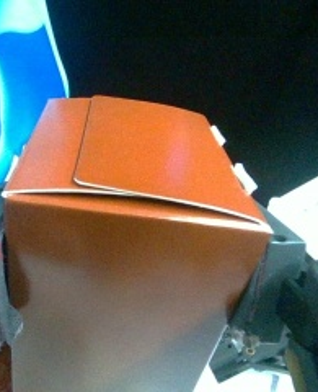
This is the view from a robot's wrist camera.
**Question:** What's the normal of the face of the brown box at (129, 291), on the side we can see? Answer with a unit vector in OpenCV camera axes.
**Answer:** x=0.15, y=0.51, z=-0.85

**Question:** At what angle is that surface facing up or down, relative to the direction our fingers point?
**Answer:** down by 13°

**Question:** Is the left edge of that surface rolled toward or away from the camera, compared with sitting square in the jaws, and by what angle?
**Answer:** away by 2°

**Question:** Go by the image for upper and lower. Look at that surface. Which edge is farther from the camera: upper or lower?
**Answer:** lower

